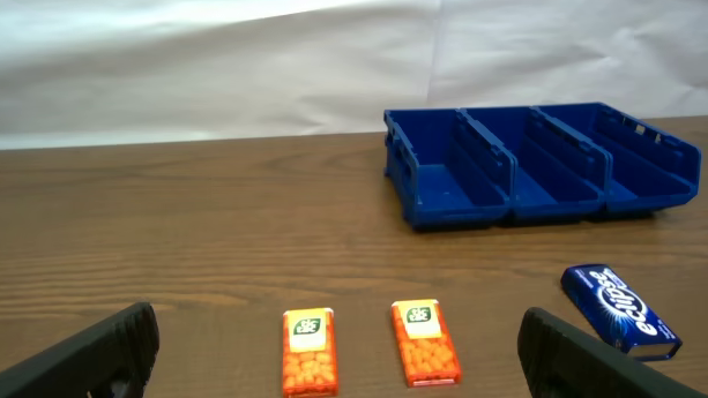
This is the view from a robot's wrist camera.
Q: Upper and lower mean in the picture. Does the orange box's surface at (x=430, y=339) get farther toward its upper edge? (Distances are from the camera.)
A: Yes
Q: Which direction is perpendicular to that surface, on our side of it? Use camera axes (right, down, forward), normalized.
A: x=-0.02, y=-0.81, z=-0.59
